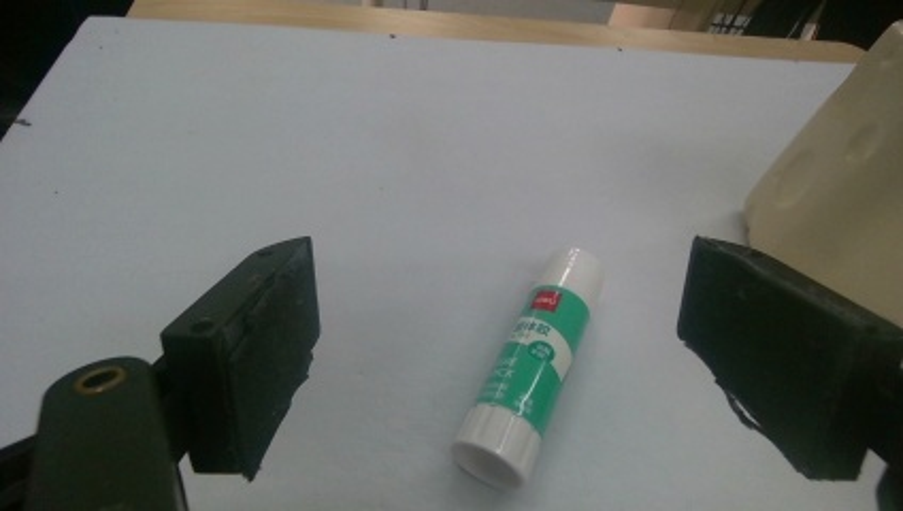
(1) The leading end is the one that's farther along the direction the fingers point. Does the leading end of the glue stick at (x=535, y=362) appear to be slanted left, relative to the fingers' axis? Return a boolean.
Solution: false
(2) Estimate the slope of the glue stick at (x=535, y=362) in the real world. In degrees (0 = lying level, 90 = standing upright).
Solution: 1°
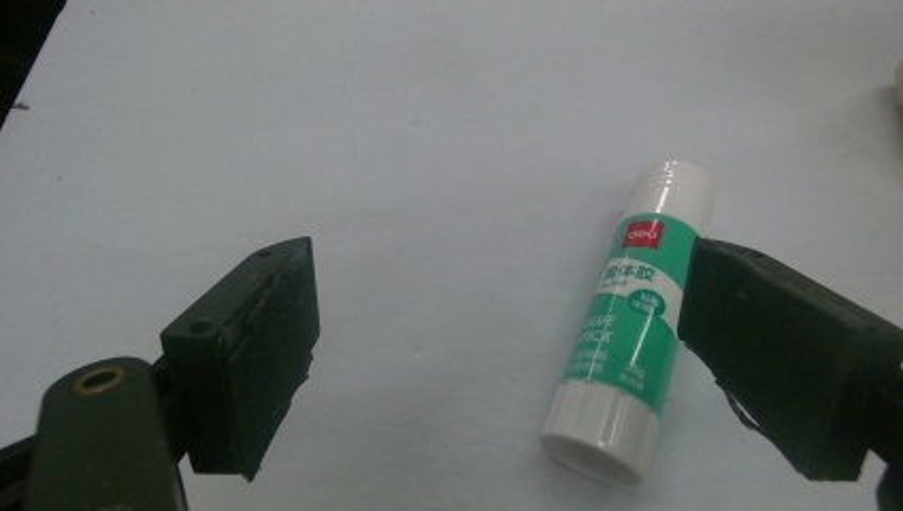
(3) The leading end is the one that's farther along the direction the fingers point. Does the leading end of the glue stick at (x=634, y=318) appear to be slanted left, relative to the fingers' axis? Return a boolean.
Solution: false
